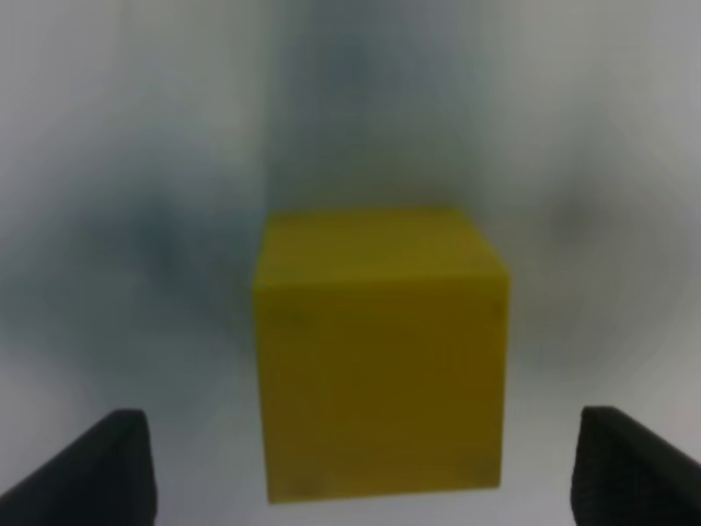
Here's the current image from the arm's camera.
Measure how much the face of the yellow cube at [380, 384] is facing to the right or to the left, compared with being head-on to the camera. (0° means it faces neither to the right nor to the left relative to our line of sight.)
6° right.
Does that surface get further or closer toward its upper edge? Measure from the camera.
Closer.
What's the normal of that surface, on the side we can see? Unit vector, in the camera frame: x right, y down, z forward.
[0.04, 0.30, -0.95]
